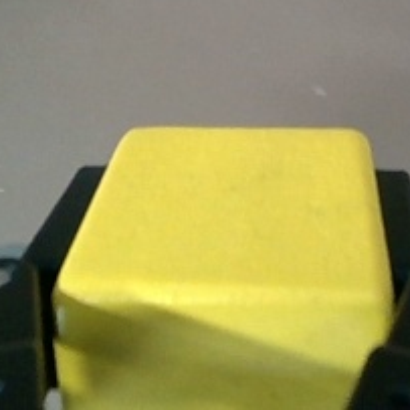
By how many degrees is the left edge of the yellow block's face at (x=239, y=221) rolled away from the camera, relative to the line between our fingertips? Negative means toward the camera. -3
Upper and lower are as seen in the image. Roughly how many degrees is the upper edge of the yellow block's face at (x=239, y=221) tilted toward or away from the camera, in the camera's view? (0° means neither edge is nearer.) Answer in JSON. {"direction": "away", "degrees": 54}
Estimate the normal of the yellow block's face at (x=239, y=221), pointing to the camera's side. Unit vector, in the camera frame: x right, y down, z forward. [0.00, -0.82, -0.58]
